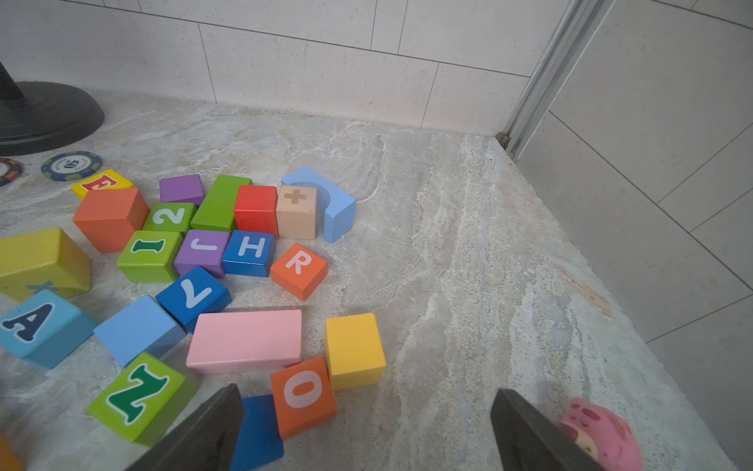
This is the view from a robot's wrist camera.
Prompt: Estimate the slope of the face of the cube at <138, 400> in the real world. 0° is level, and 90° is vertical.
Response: 1 degree

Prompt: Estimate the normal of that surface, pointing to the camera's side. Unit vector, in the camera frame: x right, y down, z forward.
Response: x=0.16, y=-0.69, z=-0.71

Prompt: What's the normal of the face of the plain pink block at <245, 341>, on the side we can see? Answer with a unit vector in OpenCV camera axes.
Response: x=0.18, y=-0.68, z=-0.71

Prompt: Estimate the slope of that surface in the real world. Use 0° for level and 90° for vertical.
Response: 0 degrees

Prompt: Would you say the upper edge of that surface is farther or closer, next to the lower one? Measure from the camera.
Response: Farther

